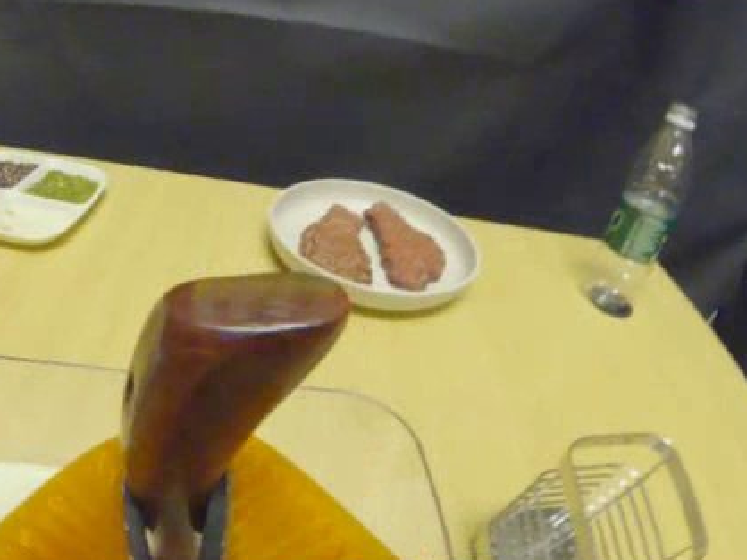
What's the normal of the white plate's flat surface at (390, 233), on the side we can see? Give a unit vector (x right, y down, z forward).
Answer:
[0.21, -0.77, -0.61]
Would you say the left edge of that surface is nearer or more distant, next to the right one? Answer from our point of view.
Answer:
Nearer
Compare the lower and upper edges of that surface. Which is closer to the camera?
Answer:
The lower edge
